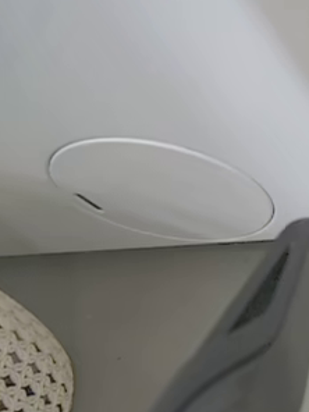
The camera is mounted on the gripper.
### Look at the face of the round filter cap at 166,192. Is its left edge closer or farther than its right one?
Farther

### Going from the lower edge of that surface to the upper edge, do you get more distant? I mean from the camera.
Nope

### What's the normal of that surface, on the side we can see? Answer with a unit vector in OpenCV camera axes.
(-0.25, 0.88, -0.41)

